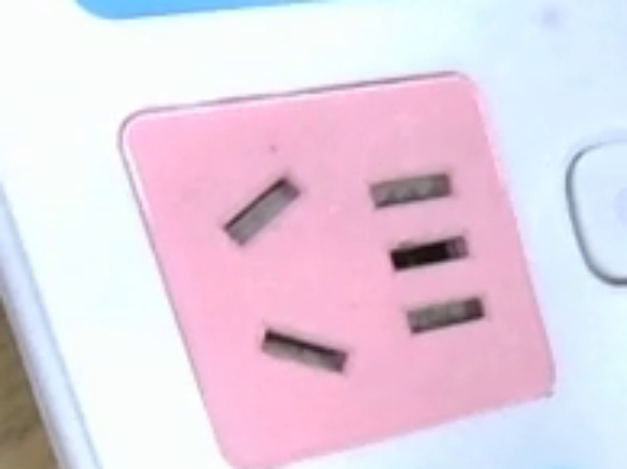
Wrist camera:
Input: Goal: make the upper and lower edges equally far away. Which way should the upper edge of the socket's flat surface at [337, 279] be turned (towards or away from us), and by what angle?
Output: Turn it 5 deg towards us.
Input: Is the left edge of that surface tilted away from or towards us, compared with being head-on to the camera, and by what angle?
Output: 9 deg towards us.
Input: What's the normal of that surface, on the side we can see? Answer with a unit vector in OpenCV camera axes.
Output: (0.14, -0.12, -0.98)
